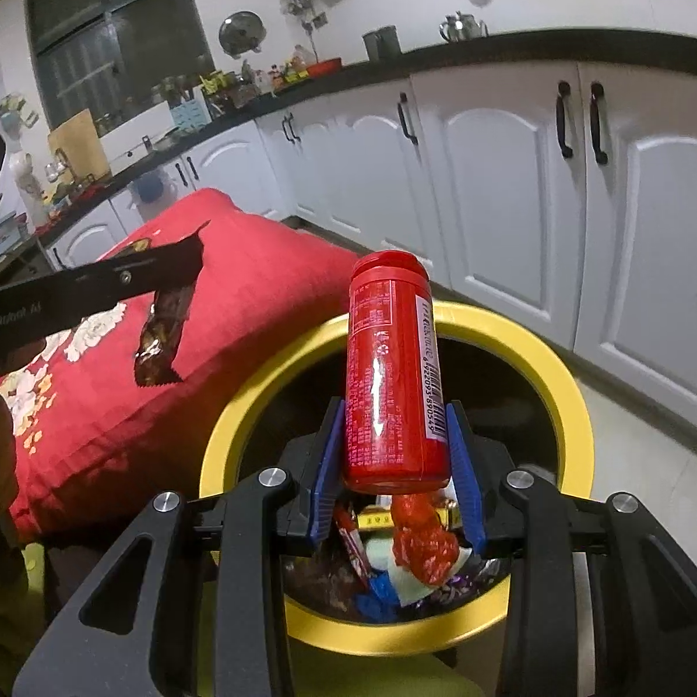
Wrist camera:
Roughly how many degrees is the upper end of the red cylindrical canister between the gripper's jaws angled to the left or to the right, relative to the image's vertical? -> 4 degrees to the left
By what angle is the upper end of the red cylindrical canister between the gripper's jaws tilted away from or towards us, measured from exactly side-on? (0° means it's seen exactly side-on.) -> 32 degrees away from us
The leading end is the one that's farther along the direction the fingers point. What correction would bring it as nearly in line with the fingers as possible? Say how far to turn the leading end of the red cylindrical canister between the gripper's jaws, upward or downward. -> turn it 39 degrees downward
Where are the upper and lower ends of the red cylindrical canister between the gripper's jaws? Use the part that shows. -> (385,250) and (402,493)
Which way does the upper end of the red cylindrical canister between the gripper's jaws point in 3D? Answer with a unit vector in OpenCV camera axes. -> x=0.01, y=-0.84, z=0.53
